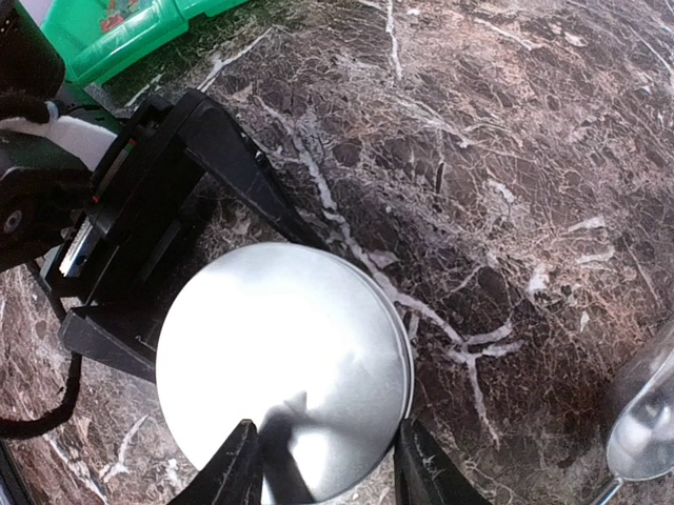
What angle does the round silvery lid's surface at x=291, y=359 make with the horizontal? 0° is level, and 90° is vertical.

3 deg

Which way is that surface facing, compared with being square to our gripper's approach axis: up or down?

up

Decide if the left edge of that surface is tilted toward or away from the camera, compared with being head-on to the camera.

away

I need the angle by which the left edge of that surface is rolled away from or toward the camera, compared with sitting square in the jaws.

15 deg away

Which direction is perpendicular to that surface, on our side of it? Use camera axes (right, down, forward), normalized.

[-0.24, -0.26, -0.94]

